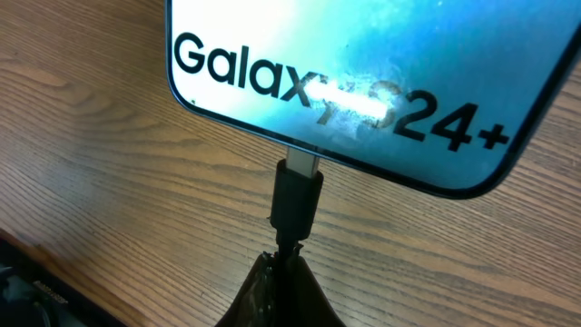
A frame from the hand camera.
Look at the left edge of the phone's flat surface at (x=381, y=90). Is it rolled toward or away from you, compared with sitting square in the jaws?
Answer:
away
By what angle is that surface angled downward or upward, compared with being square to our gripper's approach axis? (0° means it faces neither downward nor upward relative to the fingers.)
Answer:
up by 4 degrees
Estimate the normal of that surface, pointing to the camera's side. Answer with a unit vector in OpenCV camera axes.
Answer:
(-0.37, 0.33, -0.87)
